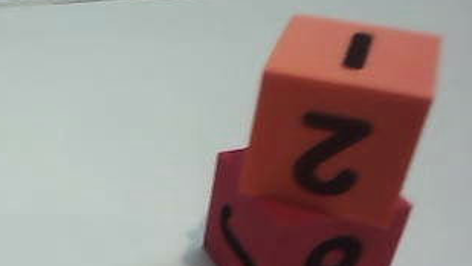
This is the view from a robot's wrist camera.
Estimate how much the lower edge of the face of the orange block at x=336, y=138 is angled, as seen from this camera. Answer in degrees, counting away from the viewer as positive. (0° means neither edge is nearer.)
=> 30
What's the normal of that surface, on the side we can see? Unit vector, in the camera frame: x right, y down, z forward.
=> (-0.20, 0.48, -0.85)
